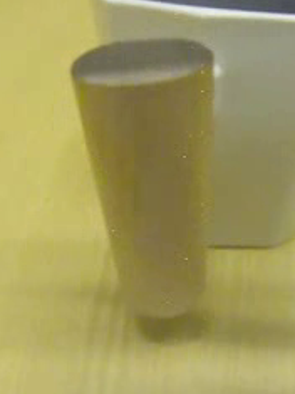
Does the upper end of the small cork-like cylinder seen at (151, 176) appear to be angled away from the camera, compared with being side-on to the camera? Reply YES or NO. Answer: NO
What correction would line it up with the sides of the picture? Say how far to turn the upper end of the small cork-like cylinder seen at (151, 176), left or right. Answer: Turn it right by 8°
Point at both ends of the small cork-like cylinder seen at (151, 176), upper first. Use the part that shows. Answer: (132, 40) and (170, 317)
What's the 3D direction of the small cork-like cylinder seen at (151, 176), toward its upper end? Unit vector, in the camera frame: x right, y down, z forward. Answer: x=-0.10, y=-0.73, z=-0.68
